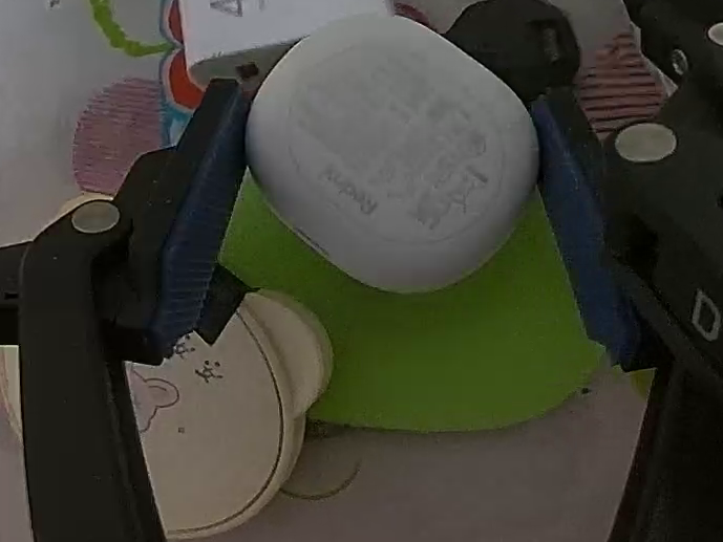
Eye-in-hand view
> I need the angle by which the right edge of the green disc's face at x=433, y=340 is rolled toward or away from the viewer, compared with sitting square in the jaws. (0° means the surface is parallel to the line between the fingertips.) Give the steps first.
Normal (right, down, forward): [-0.04, 0.00, -1.00]
Line between the fingertips: [1.00, 0.01, -0.02]
Result: 1 degree toward the viewer
